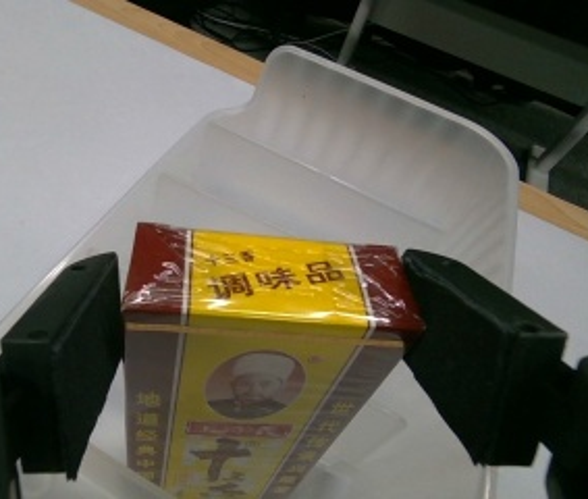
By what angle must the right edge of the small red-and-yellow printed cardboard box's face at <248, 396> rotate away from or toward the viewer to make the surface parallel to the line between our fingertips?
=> Turn it toward the viewer by 1°.
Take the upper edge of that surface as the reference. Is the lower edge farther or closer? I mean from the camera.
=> Farther.
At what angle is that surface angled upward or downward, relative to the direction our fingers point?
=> Down by 26°.
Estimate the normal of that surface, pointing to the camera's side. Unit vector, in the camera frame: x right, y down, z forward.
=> [0.13, 0.69, -0.71]
